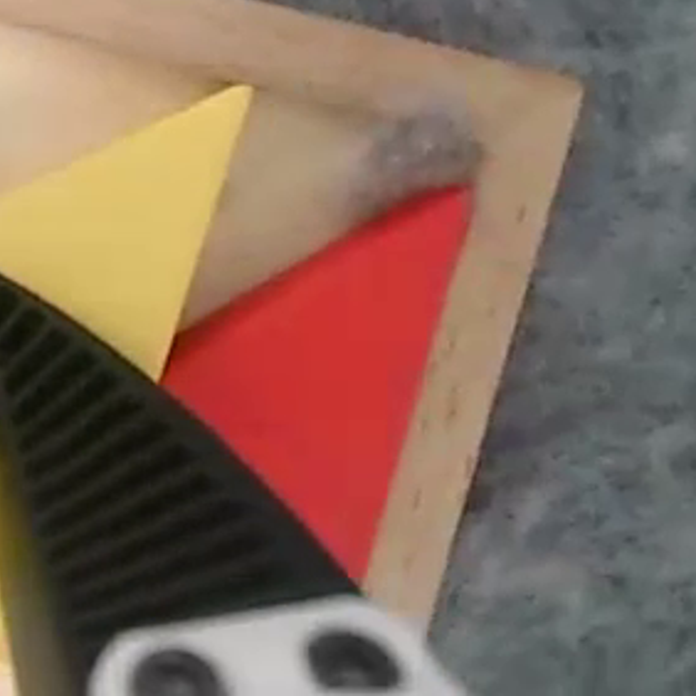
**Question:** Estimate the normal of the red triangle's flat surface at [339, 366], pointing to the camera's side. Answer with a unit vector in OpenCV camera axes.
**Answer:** x=0.32, y=0.32, z=-0.89

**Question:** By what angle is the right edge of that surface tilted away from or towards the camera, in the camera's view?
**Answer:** away by 20°

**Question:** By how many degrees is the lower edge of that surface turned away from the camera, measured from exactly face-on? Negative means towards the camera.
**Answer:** 21

